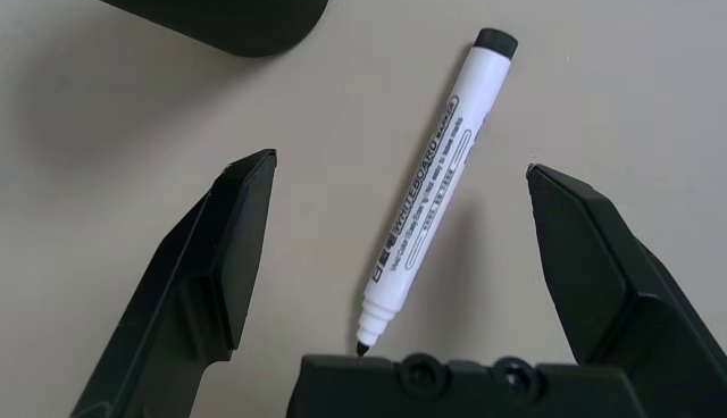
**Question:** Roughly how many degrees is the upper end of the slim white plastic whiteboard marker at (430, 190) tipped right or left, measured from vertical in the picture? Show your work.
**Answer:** Ends: upper (500, 31); lower (358, 352)
Result: 24 degrees right

